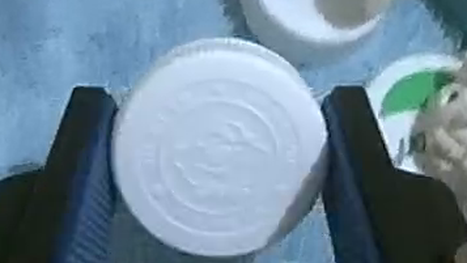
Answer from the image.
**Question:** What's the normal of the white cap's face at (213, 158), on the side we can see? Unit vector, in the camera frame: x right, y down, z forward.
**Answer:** x=0.02, y=0.14, z=-0.99

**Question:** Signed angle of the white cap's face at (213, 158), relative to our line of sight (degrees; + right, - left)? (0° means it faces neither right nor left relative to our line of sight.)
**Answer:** 0

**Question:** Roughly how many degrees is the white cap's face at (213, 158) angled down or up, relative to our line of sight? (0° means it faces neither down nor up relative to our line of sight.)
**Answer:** Down by 10°.

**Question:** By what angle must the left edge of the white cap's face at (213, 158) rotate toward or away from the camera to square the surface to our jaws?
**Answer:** Turn it toward the camera by 1°.

